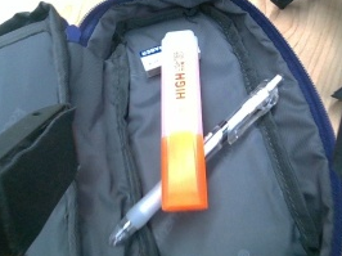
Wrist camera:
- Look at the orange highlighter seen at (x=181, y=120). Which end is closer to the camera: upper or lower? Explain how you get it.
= Ends: upper (x=179, y=30); lower (x=183, y=210)
Axis, lower to upper (right, down, forward): x=-0.01, y=-0.93, z=0.37
Result: the lower end
